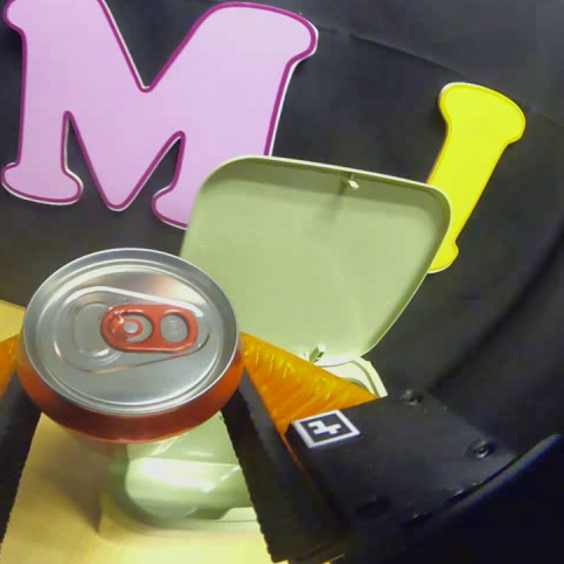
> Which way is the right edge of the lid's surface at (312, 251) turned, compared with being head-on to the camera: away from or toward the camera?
Away from the camera.
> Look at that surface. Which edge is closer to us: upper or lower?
The upper edge.
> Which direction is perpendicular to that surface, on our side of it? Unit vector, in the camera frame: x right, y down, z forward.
x=0.12, y=0.58, z=-0.80
